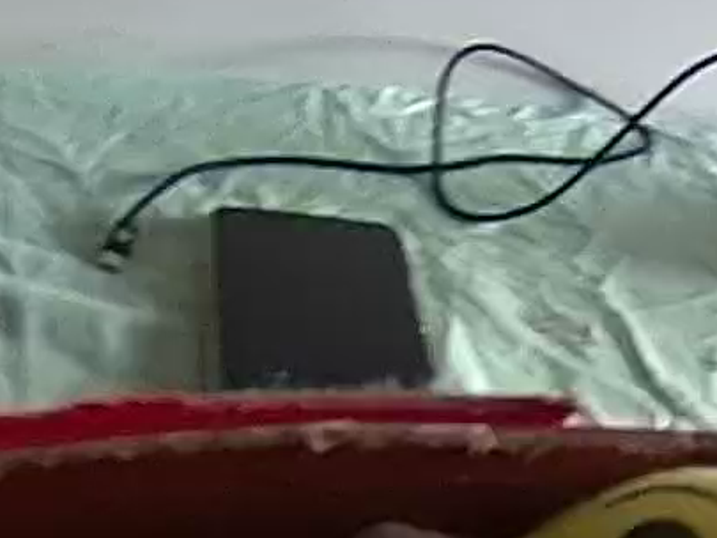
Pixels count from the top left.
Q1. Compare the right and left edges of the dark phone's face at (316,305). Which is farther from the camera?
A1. Right.

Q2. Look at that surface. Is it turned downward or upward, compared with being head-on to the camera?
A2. Up.

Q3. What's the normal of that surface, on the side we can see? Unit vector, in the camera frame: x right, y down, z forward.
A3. x=0.23, y=-0.82, z=-0.52

